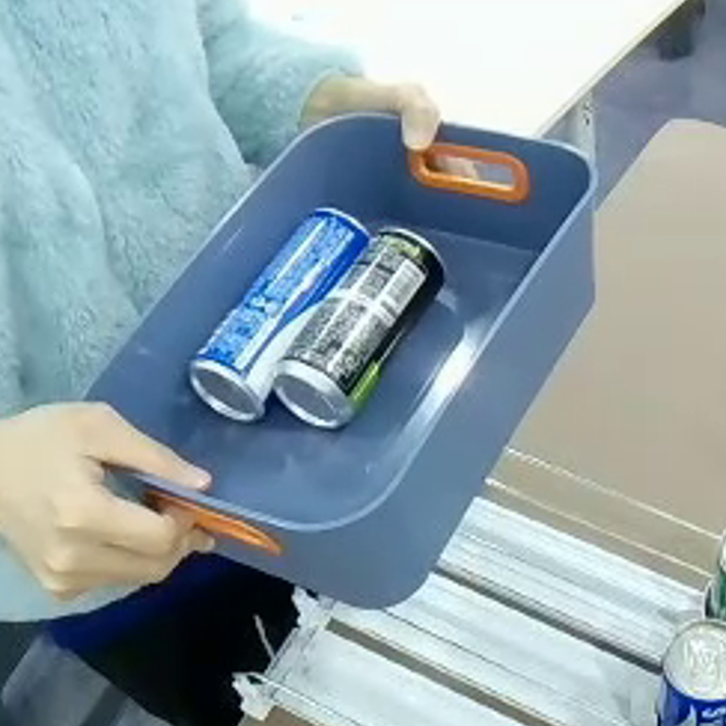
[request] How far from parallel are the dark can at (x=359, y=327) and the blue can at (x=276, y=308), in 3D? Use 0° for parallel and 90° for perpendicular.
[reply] 3°.
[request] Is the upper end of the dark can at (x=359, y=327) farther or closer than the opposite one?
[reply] Farther.
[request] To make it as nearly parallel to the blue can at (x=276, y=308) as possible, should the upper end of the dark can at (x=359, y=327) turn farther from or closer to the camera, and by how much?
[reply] Turn it 3° closer to the camera.
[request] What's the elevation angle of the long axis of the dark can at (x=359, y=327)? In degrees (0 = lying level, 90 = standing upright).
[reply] 1°.
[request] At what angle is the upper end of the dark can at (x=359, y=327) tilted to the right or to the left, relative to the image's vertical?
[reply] 36° to the right.
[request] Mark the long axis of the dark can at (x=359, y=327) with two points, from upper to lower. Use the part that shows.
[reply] (x=423, y=240) and (x=296, y=415)
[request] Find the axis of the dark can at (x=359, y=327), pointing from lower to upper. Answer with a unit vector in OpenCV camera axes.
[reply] [0.49, -0.72, 0.49]
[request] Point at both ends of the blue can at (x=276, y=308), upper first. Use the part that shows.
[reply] (x=347, y=214) and (x=207, y=404)
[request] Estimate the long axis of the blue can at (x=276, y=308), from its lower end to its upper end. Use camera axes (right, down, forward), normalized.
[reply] [0.49, -0.75, 0.45]
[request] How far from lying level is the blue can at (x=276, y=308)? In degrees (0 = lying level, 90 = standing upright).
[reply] 4°.
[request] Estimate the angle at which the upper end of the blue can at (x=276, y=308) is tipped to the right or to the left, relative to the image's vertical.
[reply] 36° to the right.
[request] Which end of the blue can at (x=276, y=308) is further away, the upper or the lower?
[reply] The upper end.
